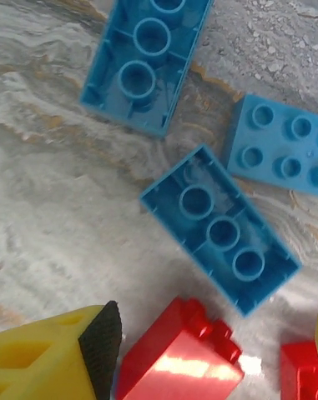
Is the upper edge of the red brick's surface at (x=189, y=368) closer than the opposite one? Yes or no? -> Yes
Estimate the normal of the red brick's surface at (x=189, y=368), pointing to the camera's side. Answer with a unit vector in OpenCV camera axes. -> [0.01, 0.07, -1.00]
